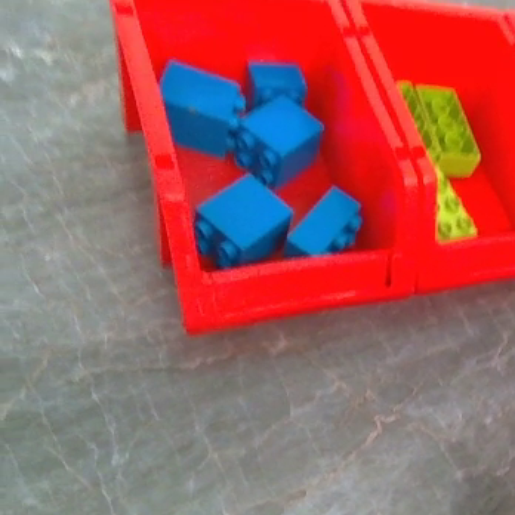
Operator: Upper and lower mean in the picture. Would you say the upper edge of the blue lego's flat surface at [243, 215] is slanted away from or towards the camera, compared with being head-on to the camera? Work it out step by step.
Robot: Normal (right, down, forward): [0.13, -0.53, -0.84]
Result: away from the camera
